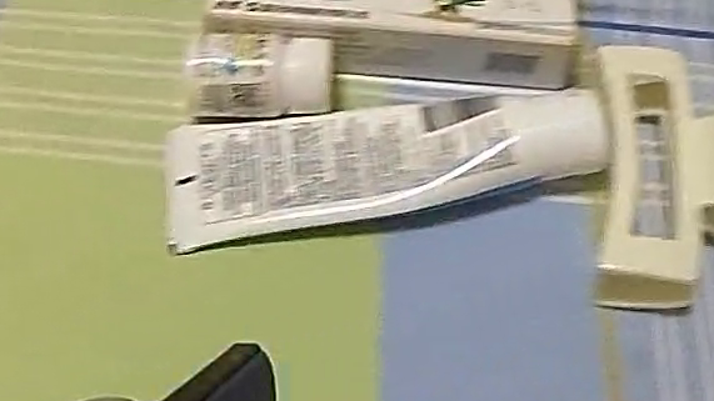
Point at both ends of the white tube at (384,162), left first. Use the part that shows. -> (162,198) and (606,126)
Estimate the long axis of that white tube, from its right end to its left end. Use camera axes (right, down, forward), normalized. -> (-0.98, 0.16, 0.10)
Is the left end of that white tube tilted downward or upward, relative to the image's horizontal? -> Downward.
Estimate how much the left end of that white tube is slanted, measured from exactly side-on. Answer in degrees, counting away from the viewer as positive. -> 4
